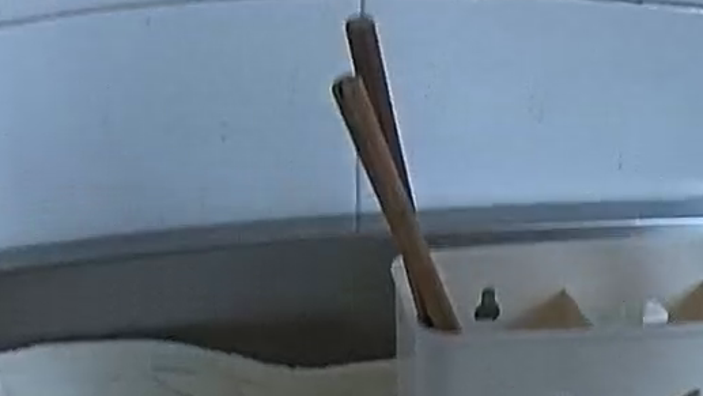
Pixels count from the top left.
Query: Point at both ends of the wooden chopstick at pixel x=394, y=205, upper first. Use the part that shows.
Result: x=344, y=74 and x=448, y=336
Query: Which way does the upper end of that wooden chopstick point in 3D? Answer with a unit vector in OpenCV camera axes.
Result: (-0.32, -0.71, -0.63)
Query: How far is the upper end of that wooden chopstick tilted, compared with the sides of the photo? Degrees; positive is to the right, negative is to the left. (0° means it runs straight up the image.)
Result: -22
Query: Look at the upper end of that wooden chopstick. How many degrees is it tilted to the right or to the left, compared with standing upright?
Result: left by 18 degrees
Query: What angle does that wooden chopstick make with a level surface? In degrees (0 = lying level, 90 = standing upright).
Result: 63 degrees
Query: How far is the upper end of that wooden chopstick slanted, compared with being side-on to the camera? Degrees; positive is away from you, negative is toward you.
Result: -42
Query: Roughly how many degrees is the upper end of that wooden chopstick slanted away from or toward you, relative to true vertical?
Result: toward by 22 degrees
